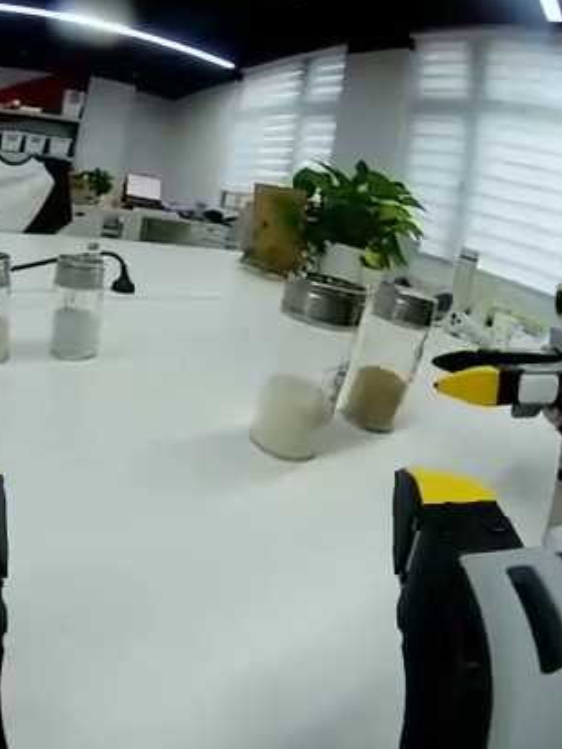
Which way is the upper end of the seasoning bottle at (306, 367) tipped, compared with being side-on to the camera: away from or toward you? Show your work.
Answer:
Ends: upper (332, 277); lower (276, 456)
Axis, lower to upper (right, down, forward): [0.27, -0.90, -0.34]
Result: toward
